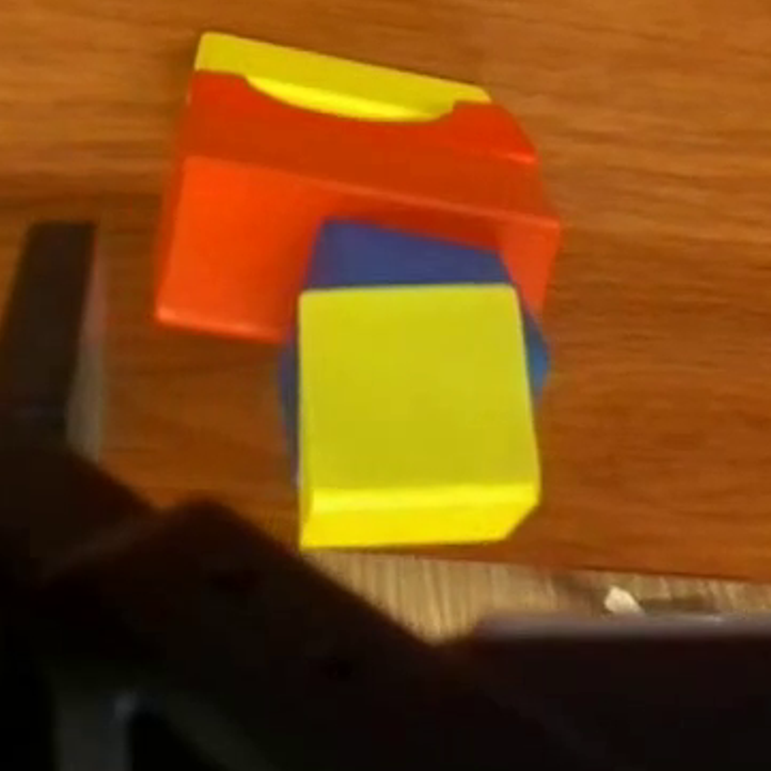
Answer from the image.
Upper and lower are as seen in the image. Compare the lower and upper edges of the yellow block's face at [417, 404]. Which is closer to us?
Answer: the lower edge
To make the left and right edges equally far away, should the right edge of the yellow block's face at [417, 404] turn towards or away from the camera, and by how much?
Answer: turn it 7° towards the camera
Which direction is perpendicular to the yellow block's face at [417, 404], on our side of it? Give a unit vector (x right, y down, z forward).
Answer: [0.09, -0.47, -0.88]
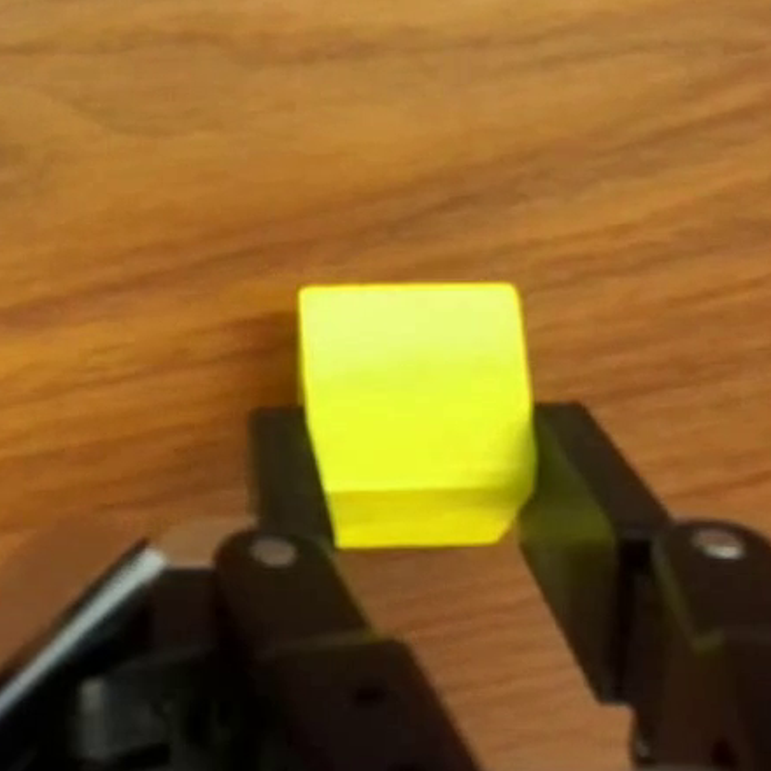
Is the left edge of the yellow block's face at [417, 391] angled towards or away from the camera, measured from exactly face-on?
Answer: towards the camera
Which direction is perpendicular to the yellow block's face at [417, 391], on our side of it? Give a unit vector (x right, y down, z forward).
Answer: [0.14, -0.35, -0.92]
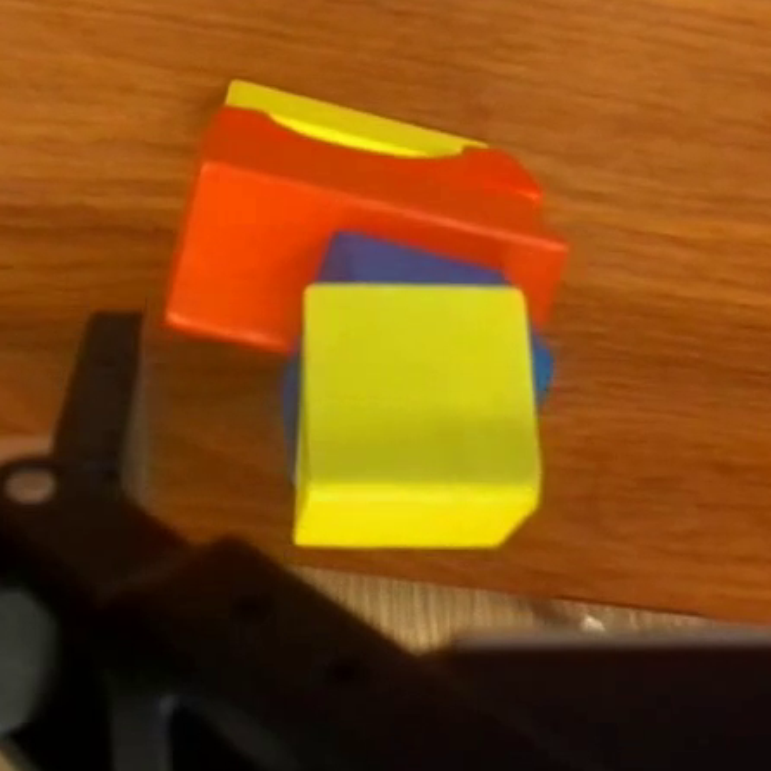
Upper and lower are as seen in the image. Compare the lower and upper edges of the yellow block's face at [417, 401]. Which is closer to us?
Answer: the lower edge
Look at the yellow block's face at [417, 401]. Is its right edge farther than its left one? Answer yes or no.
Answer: yes
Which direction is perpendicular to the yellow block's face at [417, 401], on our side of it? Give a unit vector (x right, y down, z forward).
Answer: [0.11, -0.36, -0.93]
